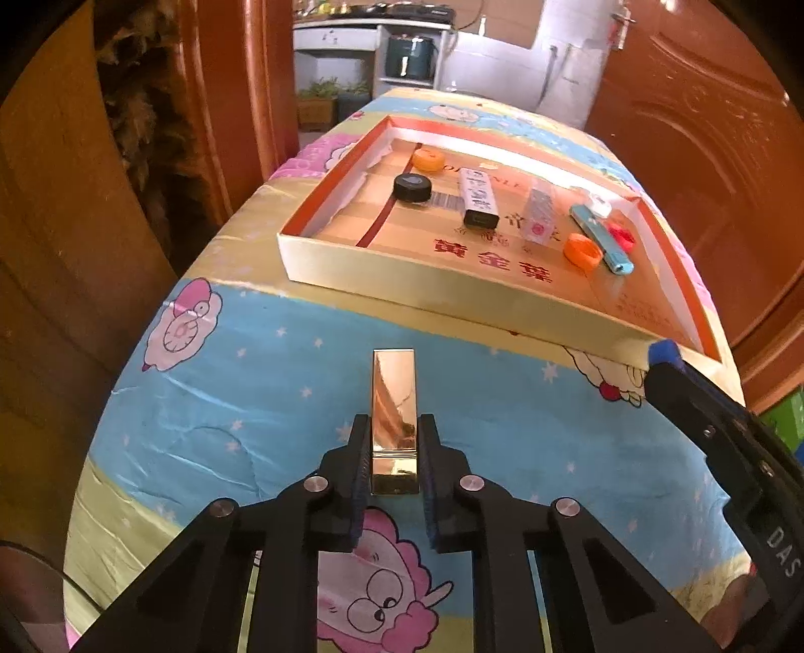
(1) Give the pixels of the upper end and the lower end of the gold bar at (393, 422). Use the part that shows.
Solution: (392, 349) and (394, 494)
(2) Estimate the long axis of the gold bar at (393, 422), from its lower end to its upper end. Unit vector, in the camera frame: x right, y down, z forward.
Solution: x=-0.03, y=-0.86, z=0.51
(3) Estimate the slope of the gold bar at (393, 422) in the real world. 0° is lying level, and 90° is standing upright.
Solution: 4°
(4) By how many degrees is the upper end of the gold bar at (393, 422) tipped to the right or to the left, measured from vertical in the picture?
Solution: left by 1°
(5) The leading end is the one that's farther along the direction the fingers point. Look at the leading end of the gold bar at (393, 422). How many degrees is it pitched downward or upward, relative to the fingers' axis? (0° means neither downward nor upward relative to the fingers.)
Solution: up by 47°
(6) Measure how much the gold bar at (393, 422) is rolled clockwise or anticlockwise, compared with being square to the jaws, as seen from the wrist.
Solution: anticlockwise by 1°
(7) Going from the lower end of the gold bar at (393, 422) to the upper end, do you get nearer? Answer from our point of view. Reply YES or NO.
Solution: NO
